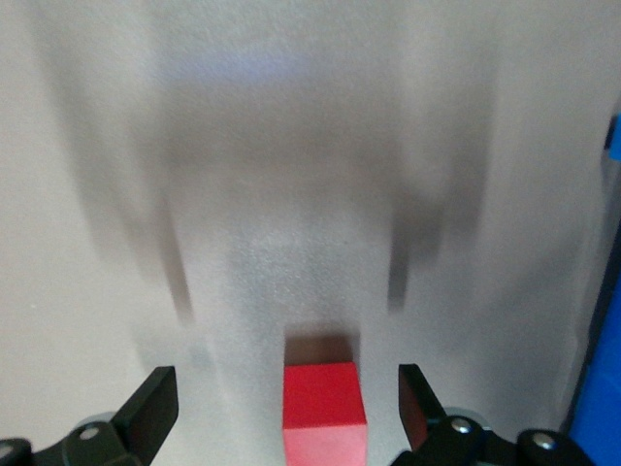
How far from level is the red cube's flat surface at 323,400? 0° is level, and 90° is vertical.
86 deg
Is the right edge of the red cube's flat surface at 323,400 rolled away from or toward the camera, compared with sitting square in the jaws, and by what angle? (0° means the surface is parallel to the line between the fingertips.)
1 deg toward
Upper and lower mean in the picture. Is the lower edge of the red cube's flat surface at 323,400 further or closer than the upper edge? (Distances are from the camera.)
closer
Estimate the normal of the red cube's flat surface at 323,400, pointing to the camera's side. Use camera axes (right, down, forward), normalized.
[-0.03, -0.93, -0.35]
